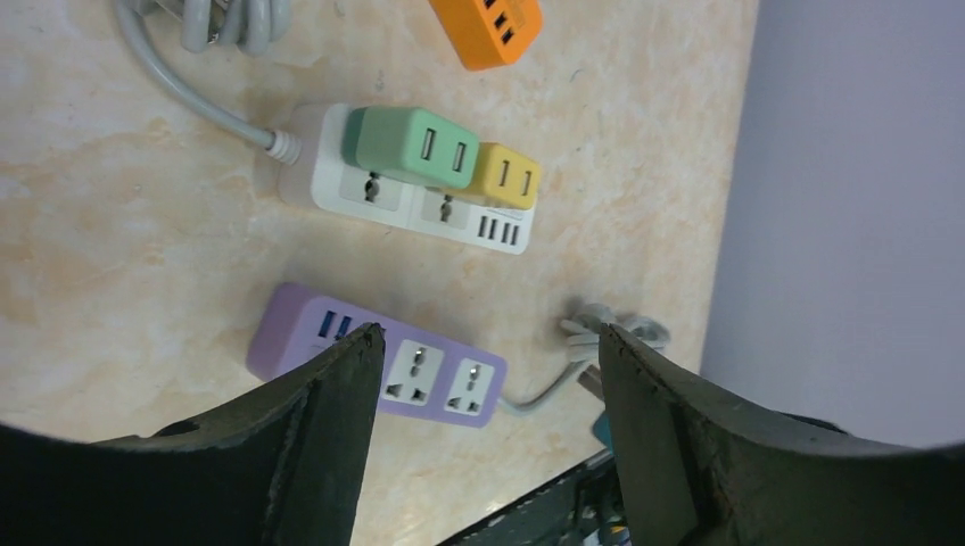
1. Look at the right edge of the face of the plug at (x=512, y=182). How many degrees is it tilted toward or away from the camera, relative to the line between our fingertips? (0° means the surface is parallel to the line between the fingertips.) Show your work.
Normal (right, down, forward): [0.71, 0.19, -0.68]
Line between the fingertips: [1.00, 0.00, -0.02]
Result: away from the camera by 46 degrees
